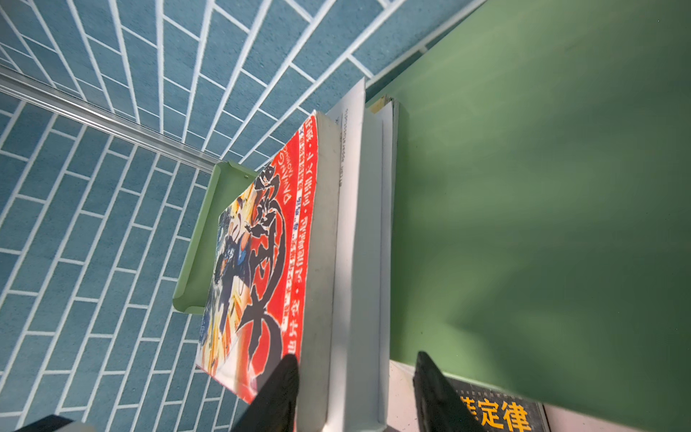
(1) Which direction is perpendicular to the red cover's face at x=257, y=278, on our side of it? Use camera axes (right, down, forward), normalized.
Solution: [-0.78, -0.25, -0.58]
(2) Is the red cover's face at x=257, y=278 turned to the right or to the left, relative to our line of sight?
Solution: left
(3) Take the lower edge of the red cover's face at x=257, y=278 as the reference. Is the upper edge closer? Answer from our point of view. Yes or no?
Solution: no
